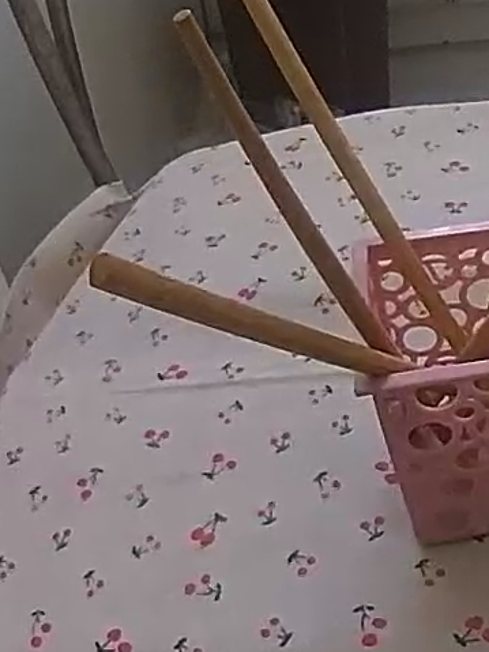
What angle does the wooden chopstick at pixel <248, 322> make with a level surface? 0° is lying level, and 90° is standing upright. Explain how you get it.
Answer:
Ends: right <411, 374>; left <89, 266>
Axis, left to right (right, down, forward): [0.68, 0.21, 0.71]
Up: [-0.27, -0.74, -0.62]
Result: 51°
